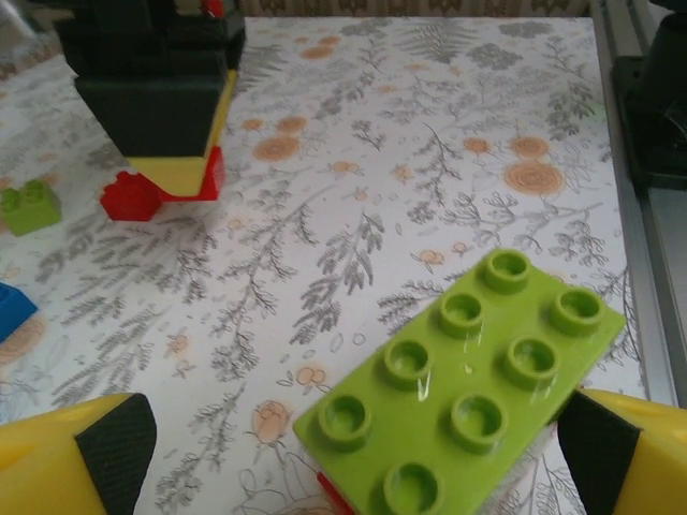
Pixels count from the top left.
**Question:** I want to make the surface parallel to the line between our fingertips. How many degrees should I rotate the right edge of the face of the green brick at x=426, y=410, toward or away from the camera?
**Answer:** turn it 2° away from the camera

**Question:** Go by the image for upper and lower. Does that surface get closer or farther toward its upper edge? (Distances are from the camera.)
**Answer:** farther

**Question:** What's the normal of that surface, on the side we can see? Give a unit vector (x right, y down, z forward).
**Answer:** x=-0.06, y=-0.67, z=-0.74

